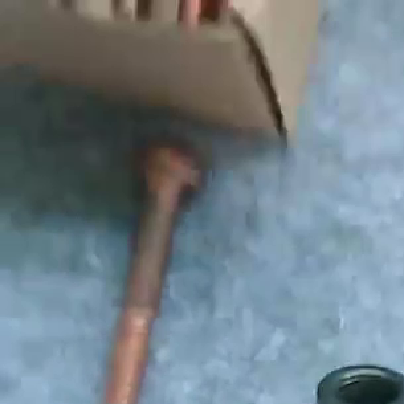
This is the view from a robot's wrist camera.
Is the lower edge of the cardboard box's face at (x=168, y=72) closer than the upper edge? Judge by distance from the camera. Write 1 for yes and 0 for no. 0
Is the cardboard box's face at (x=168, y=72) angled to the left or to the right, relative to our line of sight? Left.
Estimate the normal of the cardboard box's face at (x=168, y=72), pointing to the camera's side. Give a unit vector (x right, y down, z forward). [-0.28, 0.94, -0.18]
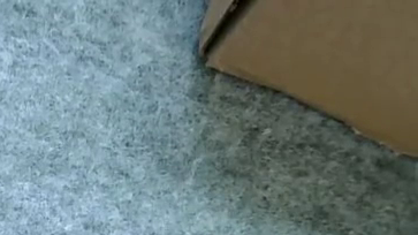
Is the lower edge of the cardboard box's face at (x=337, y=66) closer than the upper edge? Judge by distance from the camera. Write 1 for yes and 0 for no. 0
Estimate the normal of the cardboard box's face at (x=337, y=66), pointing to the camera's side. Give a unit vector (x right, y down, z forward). [-0.26, 0.85, -0.45]
